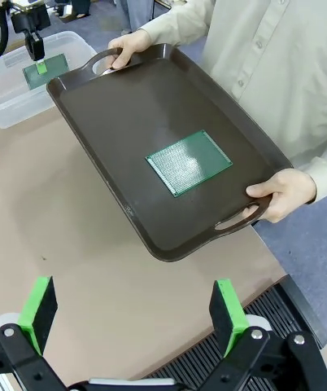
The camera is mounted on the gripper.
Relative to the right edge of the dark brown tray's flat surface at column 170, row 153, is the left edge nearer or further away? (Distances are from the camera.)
Nearer
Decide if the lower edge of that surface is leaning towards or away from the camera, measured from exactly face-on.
Towards
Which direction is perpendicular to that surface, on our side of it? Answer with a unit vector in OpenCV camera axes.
(0.14, -0.45, -0.88)
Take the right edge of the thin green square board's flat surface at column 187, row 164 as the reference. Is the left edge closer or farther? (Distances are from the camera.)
Closer
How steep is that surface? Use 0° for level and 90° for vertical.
2°
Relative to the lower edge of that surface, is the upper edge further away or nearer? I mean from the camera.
Further away
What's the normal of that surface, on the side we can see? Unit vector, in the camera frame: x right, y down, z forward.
(0.14, -0.46, -0.88)
